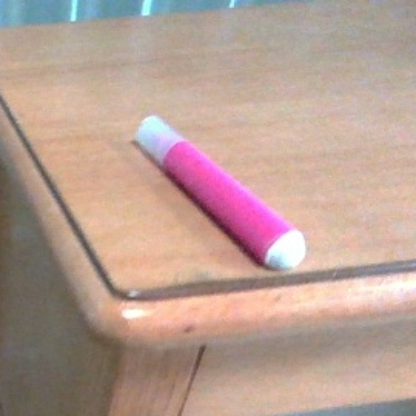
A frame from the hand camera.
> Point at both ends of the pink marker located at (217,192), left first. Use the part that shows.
(139,125) and (298,262)
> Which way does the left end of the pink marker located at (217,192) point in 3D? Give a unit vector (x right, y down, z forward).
(-0.46, -0.45, 0.77)
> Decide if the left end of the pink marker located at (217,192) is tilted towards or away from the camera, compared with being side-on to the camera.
Away from the camera.
